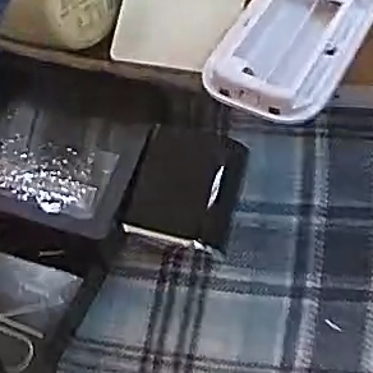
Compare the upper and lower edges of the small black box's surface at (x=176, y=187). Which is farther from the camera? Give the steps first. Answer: Normal (right, down, forward): x=-0.12, y=-0.31, z=-0.94
Result: upper
